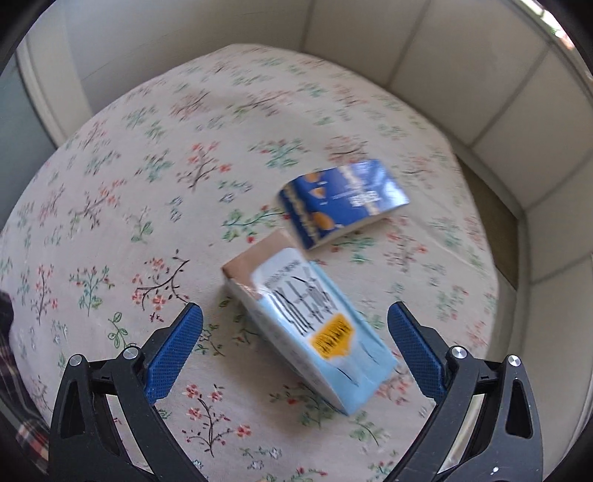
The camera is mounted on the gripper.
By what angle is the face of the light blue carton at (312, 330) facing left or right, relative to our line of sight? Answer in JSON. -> {"direction": "right", "degrees": 20}
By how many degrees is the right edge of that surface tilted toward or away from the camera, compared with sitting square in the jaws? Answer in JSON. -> {"direction": "away", "degrees": 15}
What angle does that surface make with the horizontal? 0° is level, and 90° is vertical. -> 7°
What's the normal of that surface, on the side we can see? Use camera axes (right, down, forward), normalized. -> x=0.27, y=-0.44, z=-0.86
